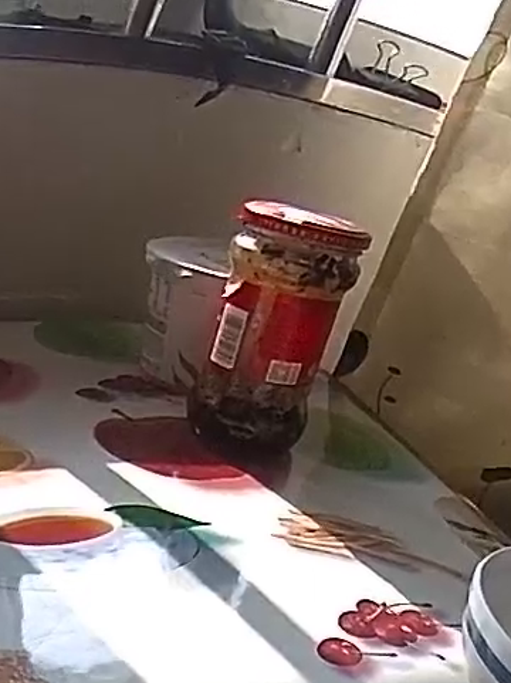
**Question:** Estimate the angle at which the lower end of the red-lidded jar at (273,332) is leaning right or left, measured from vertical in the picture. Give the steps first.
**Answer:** Ends: lower (233,455); upper (316,211)
Result: 19° left

